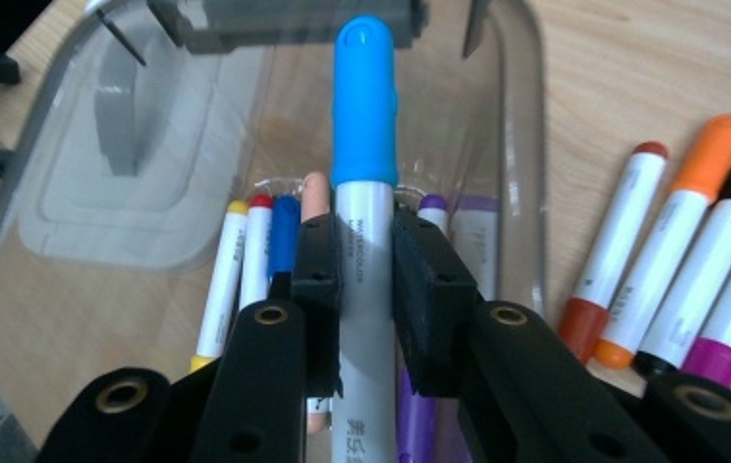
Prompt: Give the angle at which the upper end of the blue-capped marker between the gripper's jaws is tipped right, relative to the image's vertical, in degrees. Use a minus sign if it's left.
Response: 2

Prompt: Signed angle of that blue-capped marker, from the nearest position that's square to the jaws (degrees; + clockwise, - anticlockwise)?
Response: 2

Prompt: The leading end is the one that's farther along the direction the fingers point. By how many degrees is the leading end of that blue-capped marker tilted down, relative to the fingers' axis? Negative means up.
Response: -69

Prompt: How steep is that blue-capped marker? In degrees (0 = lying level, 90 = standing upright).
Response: 13 degrees

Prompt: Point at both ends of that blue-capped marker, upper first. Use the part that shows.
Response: (368, 16) and (362, 186)

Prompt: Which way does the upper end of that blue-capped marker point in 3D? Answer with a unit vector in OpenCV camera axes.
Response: (0.04, -1.00, 0.06)

